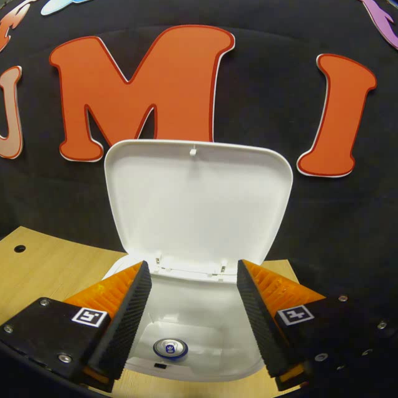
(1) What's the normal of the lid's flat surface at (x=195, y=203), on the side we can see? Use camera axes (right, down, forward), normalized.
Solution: (-0.12, 0.55, -0.83)
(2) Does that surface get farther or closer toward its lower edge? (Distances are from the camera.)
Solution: farther
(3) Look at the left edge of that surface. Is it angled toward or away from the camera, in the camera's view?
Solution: away from the camera
